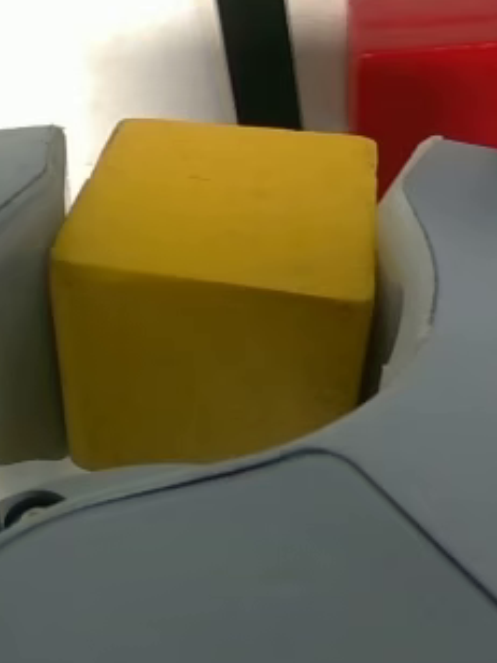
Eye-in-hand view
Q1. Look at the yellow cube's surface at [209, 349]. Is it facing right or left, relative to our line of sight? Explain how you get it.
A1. Normal (right, down, forward): (-0.11, 0.60, -0.80)
Result: Left

